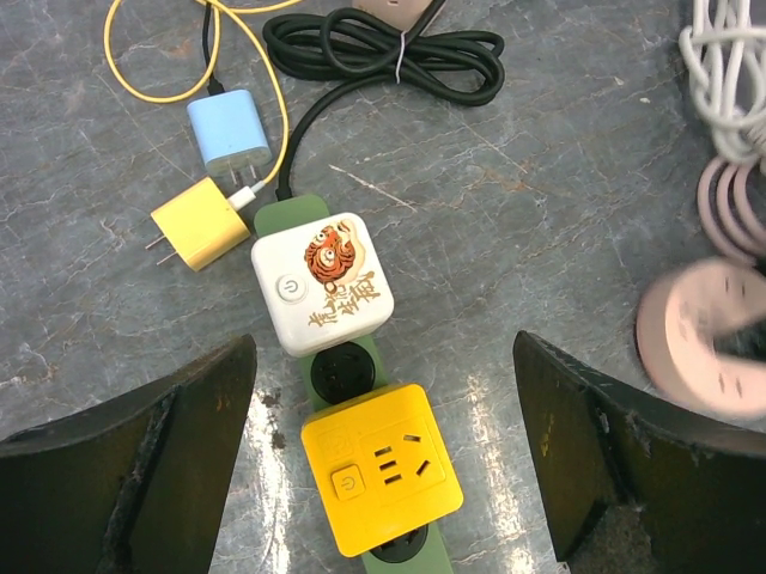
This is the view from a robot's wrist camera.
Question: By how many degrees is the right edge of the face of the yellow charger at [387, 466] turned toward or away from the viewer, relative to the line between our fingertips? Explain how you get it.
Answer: Normal (right, down, forward): x=0.13, y=-0.20, z=-0.97
Line between the fingertips: x=1.00, y=-0.01, z=-0.02
Result: away from the viewer by 9 degrees

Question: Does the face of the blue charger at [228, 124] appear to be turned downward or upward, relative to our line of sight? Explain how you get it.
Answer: Normal (right, down, forward): x=0.10, y=-0.20, z=-0.98
Result: upward

